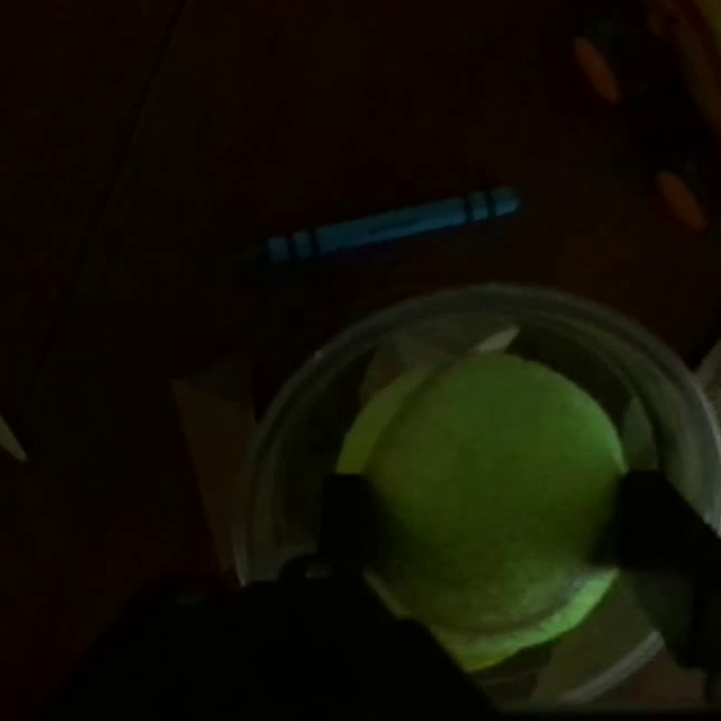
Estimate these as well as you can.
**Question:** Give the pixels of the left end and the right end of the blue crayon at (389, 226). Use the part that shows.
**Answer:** (264, 254) and (517, 197)

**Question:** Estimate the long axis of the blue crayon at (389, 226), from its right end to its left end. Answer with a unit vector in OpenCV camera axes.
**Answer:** x=-0.98, y=0.21, z=0.01

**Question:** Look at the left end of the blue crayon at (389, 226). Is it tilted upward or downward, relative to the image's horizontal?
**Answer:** down

